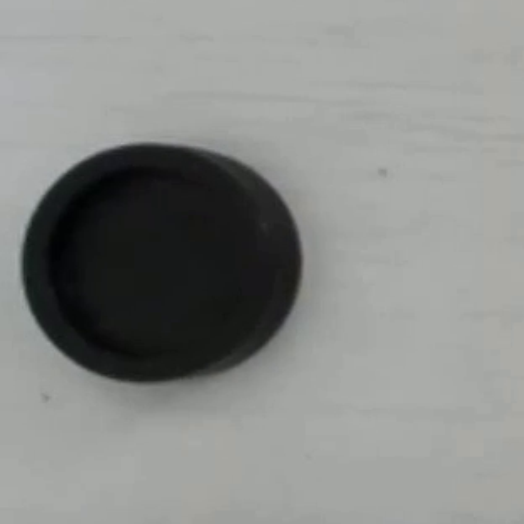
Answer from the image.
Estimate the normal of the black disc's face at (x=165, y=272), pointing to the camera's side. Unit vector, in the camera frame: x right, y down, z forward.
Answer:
(-0.51, -0.01, -0.86)
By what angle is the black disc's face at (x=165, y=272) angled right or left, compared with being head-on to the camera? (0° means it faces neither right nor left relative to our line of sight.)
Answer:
Left by 34 degrees.
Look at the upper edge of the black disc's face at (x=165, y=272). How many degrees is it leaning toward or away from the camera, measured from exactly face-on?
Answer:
0 degrees.
